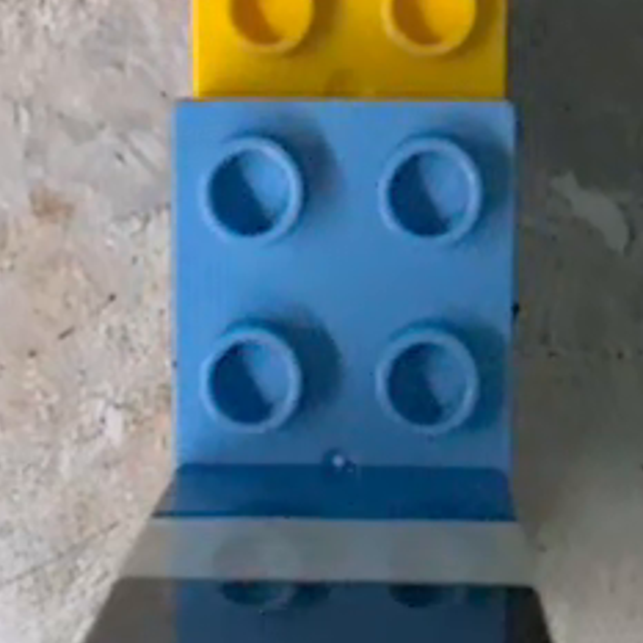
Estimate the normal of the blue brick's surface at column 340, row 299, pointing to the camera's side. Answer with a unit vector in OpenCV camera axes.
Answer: [-0.14, 0.08, -0.99]
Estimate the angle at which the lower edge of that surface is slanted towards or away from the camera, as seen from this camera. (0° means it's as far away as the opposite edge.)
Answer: 4° away
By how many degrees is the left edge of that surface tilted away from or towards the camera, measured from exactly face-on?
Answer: 8° away
